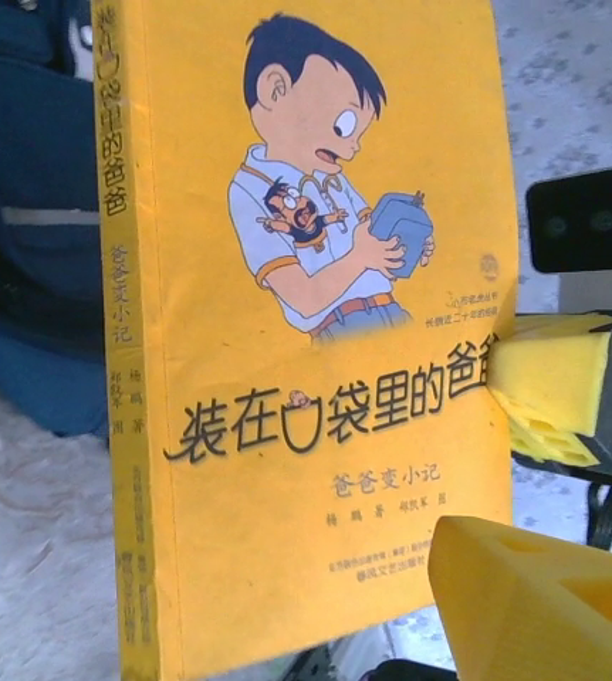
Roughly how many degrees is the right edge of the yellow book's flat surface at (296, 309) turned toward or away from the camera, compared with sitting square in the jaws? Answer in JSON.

{"direction": "away", "degrees": 27}

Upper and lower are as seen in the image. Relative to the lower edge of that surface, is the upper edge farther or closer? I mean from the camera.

farther

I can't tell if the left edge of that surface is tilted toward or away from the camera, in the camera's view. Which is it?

toward

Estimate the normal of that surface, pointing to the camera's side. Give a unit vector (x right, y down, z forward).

(0.62, -0.07, -0.78)

